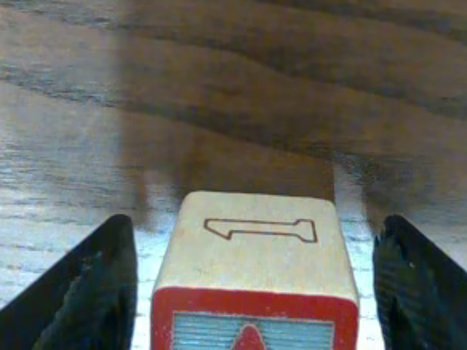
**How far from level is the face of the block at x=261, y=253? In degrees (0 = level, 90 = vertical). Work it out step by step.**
Normal (right, down, forward): x=0.04, y=-0.91, z=-0.41
Up: x=-0.06, y=0.40, z=-0.91
Result: 89 degrees

